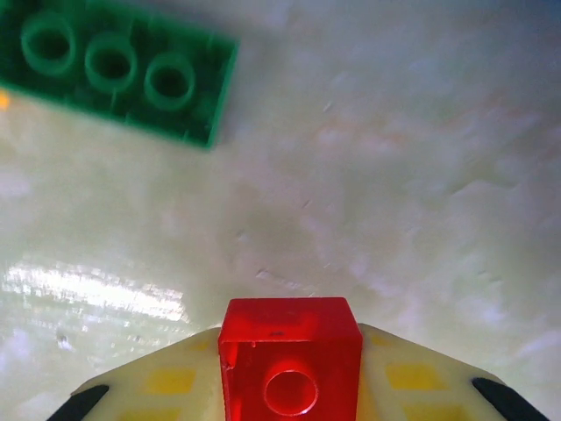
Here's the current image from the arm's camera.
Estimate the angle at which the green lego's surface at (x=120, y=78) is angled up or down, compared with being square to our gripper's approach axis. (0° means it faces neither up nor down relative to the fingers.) up by 19°
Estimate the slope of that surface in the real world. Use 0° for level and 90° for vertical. 2°
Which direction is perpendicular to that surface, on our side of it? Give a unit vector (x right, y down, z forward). x=0.11, y=0.09, z=-0.99
